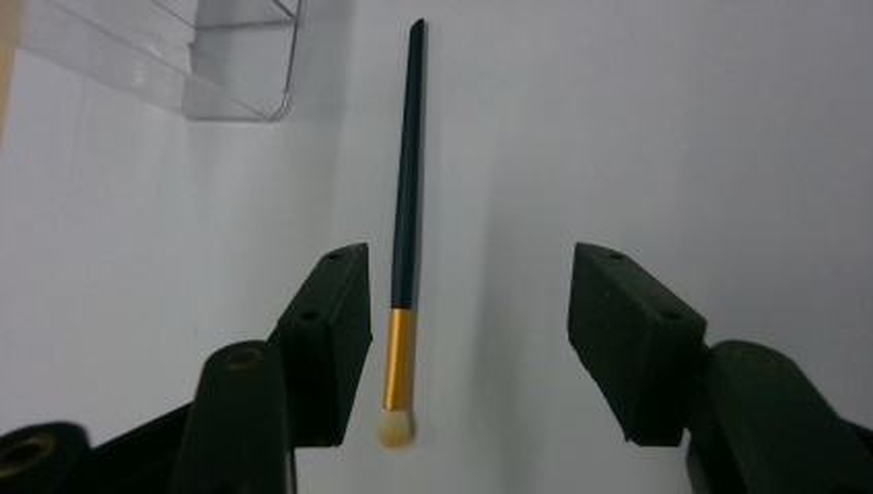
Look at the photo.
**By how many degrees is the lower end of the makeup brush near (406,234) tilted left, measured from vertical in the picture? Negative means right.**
3

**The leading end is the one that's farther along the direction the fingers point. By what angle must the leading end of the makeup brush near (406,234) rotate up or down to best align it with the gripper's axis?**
turn it down by 68°

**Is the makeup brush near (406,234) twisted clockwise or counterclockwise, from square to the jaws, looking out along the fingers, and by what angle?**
clockwise by 3°

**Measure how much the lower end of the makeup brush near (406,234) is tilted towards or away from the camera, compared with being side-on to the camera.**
towards the camera by 6°

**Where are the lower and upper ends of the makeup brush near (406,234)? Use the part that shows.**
(395,445) and (418,19)

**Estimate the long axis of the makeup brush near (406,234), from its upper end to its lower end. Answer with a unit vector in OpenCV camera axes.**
[-0.05, 1.00, -0.06]

